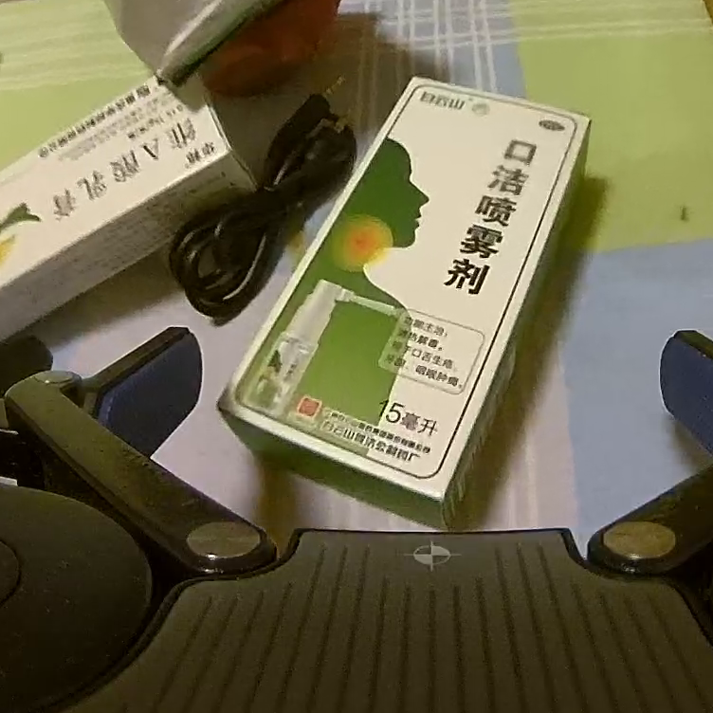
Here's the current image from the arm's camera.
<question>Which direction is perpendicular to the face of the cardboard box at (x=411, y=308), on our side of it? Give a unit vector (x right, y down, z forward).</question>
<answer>(-0.19, -0.39, -0.90)</answer>
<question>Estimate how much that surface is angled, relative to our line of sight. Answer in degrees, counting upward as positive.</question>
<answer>27</answer>
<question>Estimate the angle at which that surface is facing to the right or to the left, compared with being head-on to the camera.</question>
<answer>8° left.</answer>
